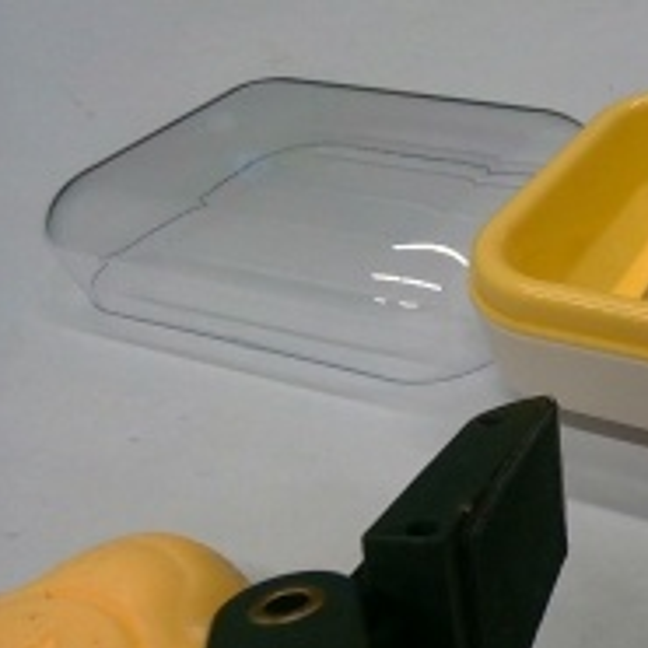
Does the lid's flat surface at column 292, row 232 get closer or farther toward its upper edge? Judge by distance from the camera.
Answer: farther
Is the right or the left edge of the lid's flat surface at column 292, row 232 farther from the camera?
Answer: left
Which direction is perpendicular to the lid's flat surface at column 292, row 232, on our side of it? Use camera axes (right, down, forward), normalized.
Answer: x=-0.34, y=-0.76, z=-0.55
